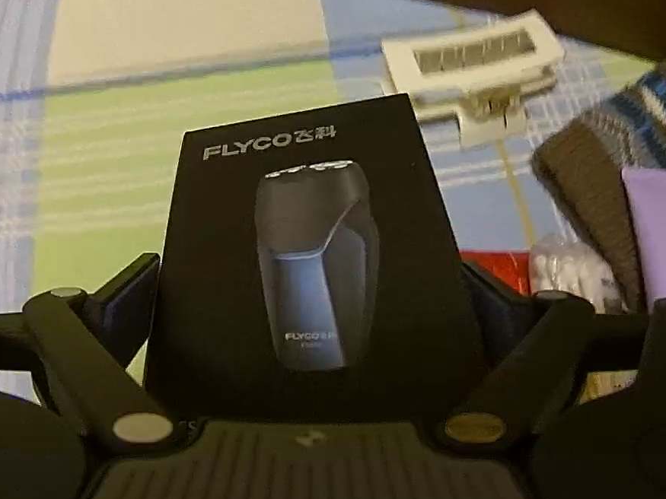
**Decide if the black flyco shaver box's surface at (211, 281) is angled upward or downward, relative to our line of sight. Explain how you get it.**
Normal (right, down, forward): x=-0.14, y=-0.56, z=-0.81
Result: up

